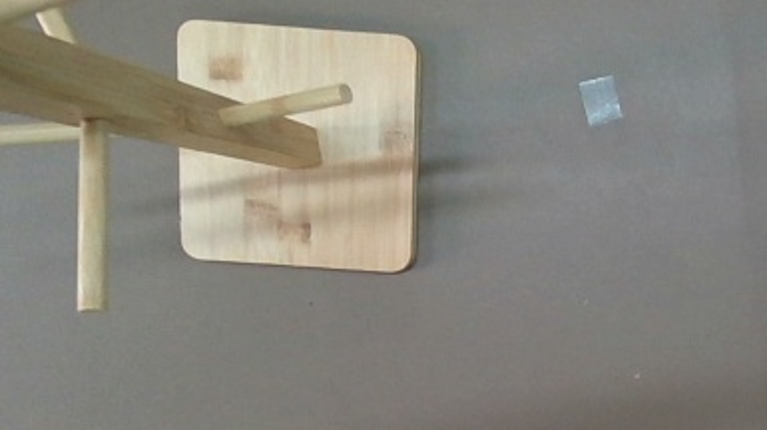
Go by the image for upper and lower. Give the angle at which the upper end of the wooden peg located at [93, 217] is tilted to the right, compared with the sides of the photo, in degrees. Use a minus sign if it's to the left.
1

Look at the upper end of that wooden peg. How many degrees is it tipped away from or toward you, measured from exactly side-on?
away by 20°

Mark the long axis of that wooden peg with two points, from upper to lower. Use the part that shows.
[95, 119] and [91, 311]

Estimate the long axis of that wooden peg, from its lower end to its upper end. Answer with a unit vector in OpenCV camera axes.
(-0.02, -0.93, 0.36)

